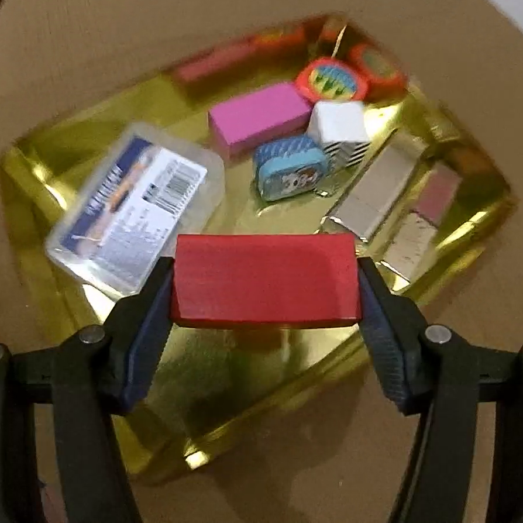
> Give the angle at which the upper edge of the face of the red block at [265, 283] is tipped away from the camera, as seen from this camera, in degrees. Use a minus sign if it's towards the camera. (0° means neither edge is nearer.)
7
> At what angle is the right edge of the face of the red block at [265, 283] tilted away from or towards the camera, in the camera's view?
1 deg towards the camera
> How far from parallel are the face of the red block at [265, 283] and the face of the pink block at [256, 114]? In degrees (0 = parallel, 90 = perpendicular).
7 deg
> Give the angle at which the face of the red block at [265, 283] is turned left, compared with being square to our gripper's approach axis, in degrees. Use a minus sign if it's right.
0
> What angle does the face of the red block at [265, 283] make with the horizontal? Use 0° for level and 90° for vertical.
7 deg
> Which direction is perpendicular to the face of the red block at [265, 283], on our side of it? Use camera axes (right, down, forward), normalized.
(-0.02, -0.19, -0.98)
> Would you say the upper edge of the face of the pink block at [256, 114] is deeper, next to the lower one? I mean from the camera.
yes
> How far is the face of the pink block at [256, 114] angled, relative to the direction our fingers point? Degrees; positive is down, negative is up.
-45
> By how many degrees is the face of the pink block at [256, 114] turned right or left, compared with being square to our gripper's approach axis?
8 deg right
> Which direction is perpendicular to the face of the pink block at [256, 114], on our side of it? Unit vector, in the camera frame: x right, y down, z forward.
(0.09, -0.24, -0.97)
